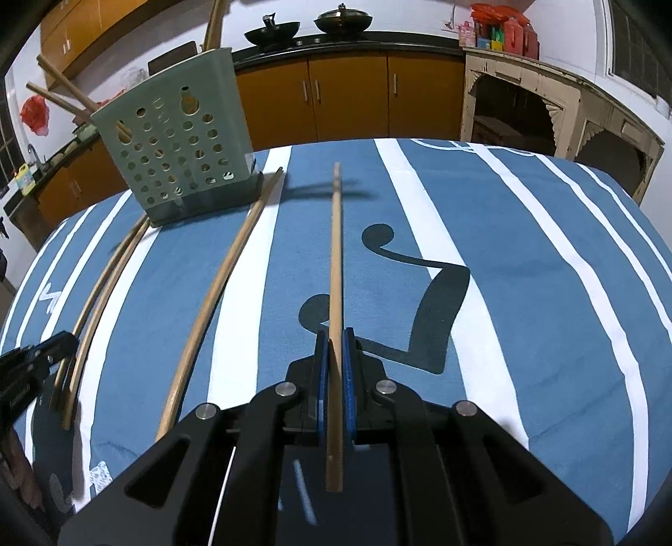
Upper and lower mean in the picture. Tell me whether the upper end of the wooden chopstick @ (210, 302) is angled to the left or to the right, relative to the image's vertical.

to the right

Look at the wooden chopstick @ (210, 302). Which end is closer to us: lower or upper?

the lower end

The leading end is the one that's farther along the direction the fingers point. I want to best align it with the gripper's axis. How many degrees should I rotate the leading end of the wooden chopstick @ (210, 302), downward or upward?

turn it downward by 36 deg

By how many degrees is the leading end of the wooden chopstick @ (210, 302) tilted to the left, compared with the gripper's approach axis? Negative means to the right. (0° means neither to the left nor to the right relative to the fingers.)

-9

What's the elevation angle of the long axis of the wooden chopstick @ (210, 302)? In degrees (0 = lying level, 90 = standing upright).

0 deg

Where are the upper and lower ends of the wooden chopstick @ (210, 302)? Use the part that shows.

(282, 168) and (162, 443)

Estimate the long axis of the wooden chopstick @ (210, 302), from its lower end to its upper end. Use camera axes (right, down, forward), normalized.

(0.13, -0.76, 0.63)

